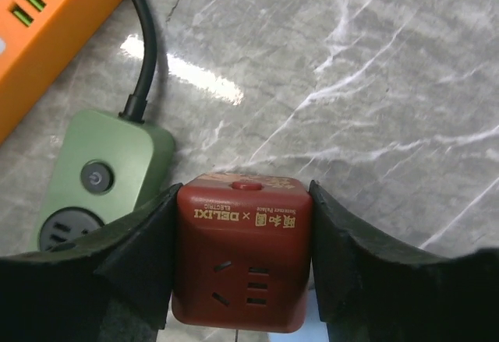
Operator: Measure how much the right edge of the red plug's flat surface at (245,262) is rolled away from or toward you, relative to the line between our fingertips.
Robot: 1° toward
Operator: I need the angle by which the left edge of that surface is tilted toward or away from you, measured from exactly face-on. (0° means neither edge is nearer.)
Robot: 4° away
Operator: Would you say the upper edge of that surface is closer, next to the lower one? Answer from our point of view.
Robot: Yes
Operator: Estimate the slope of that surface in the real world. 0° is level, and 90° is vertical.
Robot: 0°
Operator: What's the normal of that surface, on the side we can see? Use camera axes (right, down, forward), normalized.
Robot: [-0.05, 0.12, -0.99]
